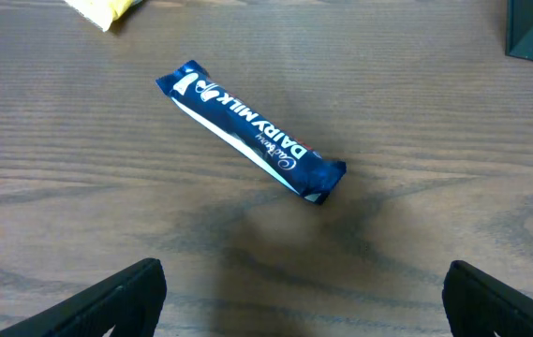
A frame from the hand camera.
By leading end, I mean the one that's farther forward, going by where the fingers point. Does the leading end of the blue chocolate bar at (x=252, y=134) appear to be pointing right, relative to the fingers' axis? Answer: No
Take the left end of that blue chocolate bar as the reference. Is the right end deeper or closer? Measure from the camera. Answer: Closer
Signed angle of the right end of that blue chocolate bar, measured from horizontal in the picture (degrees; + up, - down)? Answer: -36
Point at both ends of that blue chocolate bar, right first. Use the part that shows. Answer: (x=331, y=192) and (x=164, y=69)
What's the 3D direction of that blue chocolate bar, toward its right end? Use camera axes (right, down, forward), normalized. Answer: x=0.75, y=0.57, z=-0.33
